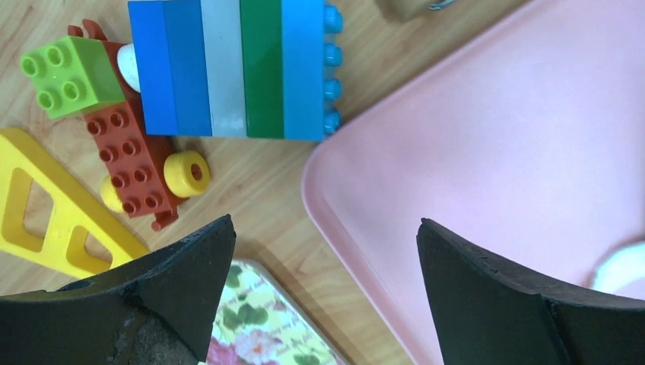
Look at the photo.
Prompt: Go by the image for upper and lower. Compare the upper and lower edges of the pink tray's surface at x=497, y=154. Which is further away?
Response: the lower edge

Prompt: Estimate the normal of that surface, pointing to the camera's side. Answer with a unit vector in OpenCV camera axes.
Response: [-0.21, 0.28, -0.94]

